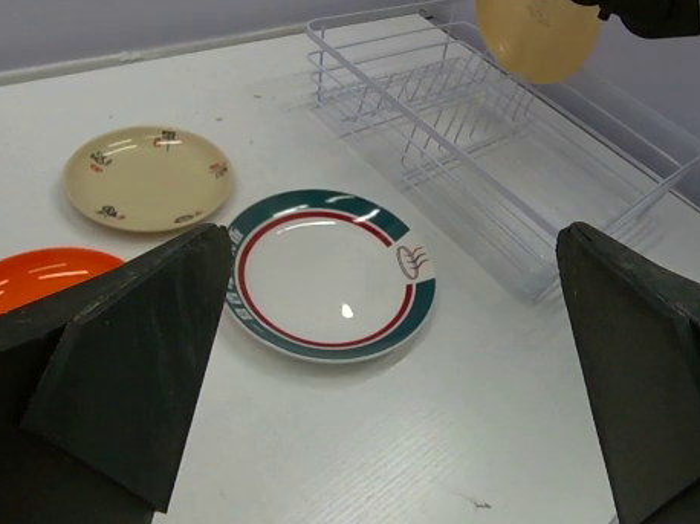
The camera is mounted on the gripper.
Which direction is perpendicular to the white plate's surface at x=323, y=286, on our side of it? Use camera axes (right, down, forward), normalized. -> x=0.18, y=-0.66, z=-0.73
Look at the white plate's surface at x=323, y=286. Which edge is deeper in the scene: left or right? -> right
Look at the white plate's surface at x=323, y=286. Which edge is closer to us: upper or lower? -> lower
